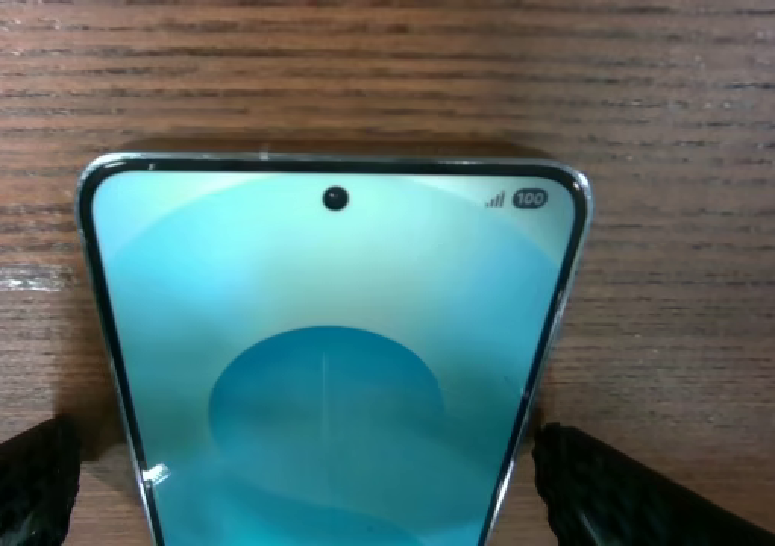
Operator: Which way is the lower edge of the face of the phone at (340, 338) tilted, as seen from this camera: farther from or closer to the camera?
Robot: farther
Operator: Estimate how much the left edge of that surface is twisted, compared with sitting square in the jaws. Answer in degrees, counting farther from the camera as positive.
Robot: -1
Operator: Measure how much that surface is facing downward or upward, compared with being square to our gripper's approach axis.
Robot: 3° down
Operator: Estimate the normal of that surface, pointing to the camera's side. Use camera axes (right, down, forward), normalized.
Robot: [0.13, 0.48, -0.87]
